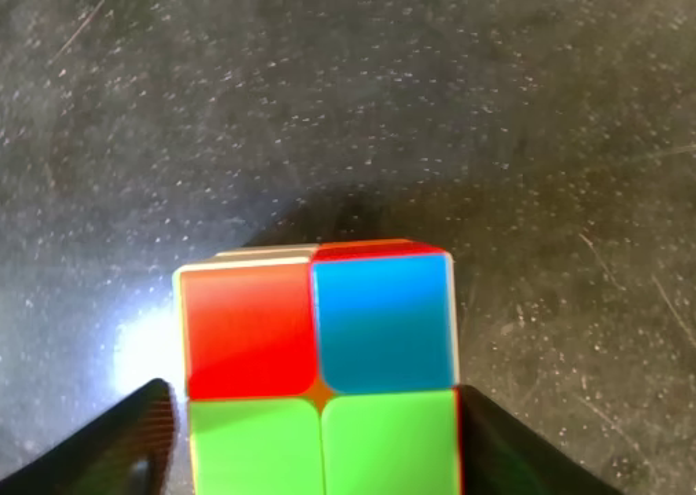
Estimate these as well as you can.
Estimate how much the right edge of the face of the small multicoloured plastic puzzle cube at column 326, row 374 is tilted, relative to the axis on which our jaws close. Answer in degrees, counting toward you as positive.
-4
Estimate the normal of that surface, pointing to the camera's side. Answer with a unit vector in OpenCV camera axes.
x=0.06, y=0.02, z=-1.00
